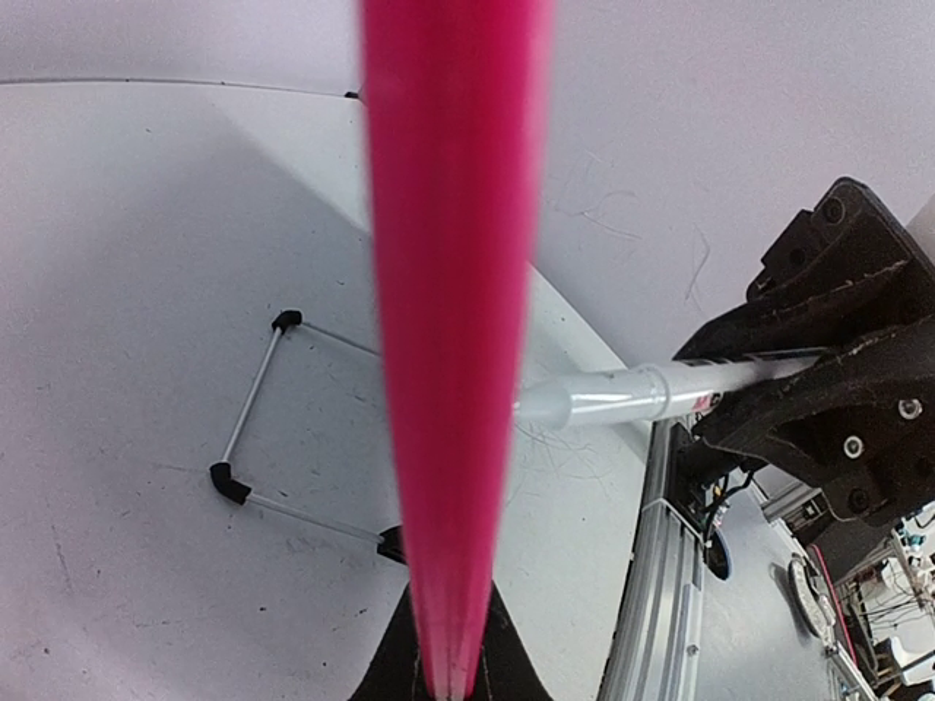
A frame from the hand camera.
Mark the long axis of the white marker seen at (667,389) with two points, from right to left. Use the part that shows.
(818,356) and (514,416)

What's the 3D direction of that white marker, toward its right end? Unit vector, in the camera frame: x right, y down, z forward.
(0.93, -0.09, 0.35)

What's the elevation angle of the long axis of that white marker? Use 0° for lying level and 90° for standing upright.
25 degrees

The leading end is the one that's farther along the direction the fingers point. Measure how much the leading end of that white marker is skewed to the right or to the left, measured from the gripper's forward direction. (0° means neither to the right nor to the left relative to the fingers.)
70 degrees to the right

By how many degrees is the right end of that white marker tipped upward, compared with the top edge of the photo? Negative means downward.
11

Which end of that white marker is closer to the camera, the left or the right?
the left end

